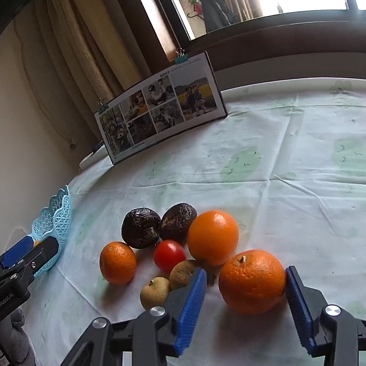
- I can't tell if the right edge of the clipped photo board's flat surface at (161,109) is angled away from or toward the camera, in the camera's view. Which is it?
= Toward.
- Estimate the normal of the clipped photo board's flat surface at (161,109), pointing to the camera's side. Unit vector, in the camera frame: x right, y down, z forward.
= (-0.31, 0.37, -0.88)
